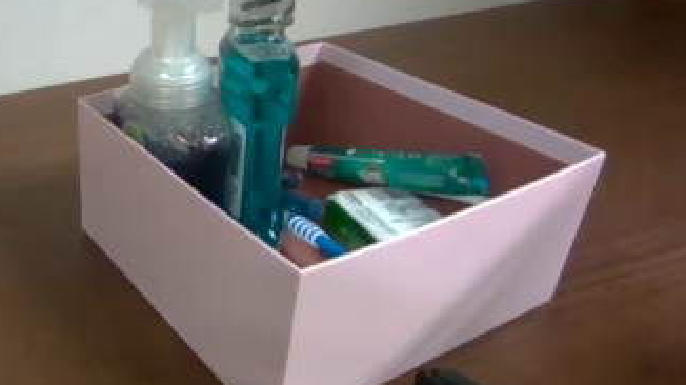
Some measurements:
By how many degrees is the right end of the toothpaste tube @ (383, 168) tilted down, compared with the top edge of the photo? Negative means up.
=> 7
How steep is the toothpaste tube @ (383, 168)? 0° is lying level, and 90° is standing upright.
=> 18 degrees.
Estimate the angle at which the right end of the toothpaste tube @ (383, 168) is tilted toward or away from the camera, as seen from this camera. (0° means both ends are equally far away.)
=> 36 degrees toward the camera.
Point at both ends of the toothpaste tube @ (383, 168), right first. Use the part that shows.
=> (491, 182) and (286, 156)
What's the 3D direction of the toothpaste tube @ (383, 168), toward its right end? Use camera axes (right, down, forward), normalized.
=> (0.77, 0.13, -0.62)
